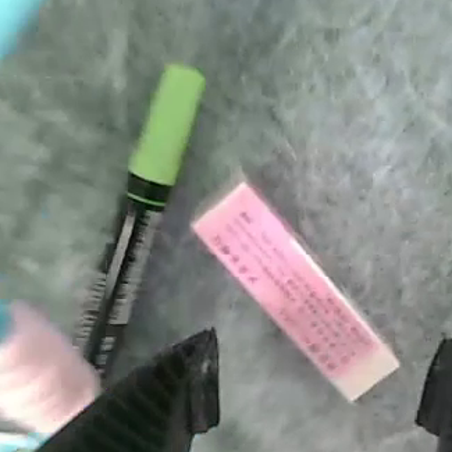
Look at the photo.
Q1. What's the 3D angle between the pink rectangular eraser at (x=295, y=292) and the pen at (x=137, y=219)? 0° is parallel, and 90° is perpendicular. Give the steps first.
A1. Ends: upper (x=217, y=201); lower (x=376, y=386)
Axis, lower to upper (right, down, forward): (-0.65, -0.74, -0.17)
Other ends: upper (x=186, y=66); lower (x=86, y=373)
Other axis, lower to upper: (0.32, -0.94, -0.12)
Result: 59 degrees.

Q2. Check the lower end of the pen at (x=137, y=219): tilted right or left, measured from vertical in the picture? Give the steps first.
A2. Ends: lower (x=86, y=373); upper (x=186, y=66)
Result: Left.

